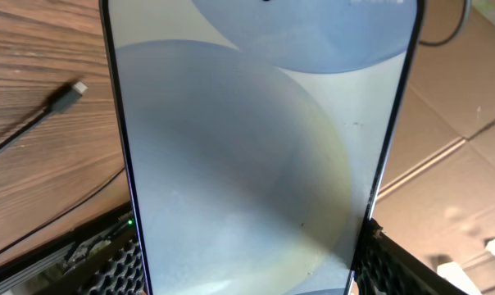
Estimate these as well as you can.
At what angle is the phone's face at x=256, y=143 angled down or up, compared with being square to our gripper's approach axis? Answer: 3 degrees up
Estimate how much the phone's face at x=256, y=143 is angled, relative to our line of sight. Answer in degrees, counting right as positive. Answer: 3
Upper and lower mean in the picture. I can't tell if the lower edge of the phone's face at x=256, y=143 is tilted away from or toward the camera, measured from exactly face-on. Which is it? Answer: away
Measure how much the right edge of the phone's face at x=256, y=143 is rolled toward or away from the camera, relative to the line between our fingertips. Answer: 0 degrees
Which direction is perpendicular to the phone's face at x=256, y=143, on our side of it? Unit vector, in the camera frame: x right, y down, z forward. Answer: [0.02, 0.39, -0.92]
